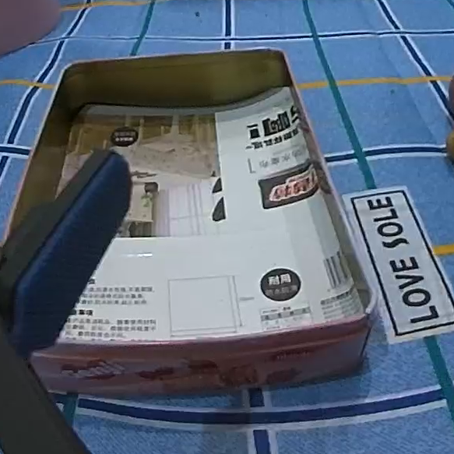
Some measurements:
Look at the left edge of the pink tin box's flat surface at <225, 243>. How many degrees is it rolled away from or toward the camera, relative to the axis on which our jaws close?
1° toward
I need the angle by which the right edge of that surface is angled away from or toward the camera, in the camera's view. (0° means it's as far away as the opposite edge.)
7° toward
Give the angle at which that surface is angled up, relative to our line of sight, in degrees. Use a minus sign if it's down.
37
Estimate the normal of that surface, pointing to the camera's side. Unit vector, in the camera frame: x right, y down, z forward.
(-0.10, -0.62, -0.78)
